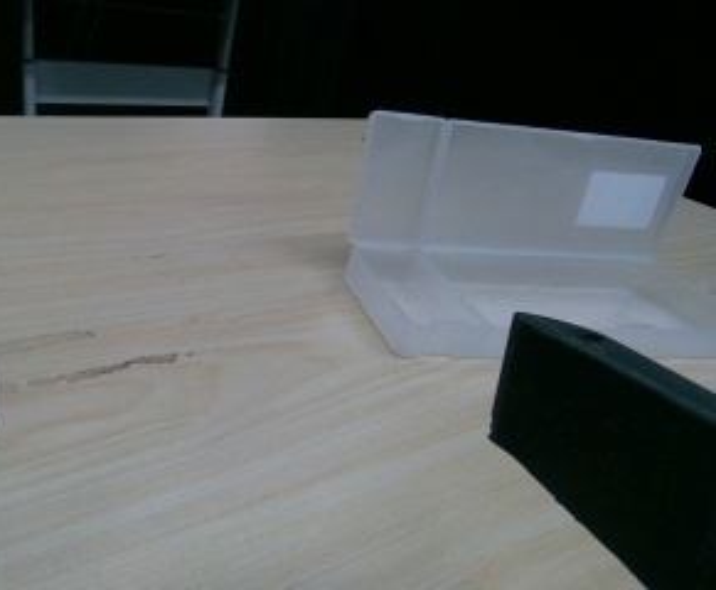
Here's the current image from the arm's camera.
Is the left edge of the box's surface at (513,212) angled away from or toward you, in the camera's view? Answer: toward
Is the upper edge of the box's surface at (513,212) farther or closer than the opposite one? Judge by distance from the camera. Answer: closer
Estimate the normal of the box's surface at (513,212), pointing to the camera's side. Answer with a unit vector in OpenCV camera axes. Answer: x=0.42, y=0.39, z=-0.82
